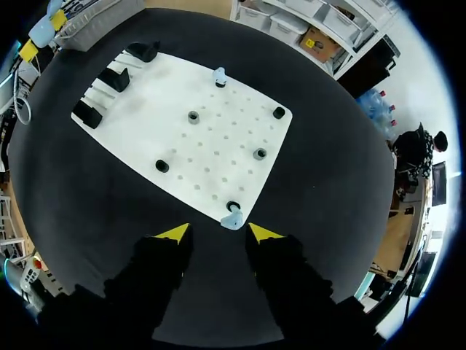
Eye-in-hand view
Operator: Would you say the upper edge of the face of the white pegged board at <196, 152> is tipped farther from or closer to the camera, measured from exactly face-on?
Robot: farther from the camera
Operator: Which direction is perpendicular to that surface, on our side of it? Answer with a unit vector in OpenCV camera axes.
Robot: x=0.18, y=-0.11, z=-0.98
